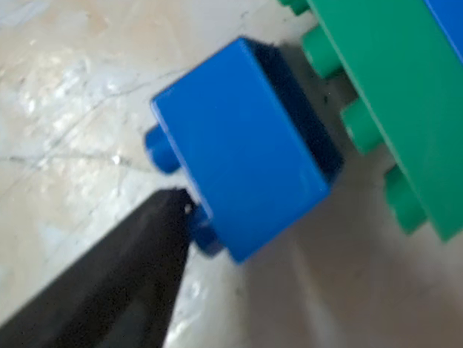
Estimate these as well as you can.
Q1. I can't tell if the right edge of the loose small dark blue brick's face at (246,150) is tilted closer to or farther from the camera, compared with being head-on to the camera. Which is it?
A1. closer

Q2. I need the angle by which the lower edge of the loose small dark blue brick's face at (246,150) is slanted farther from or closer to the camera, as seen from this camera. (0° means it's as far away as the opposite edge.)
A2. farther by 9 degrees

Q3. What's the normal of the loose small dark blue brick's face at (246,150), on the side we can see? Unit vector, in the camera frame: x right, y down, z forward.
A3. (-0.23, 0.18, -0.96)

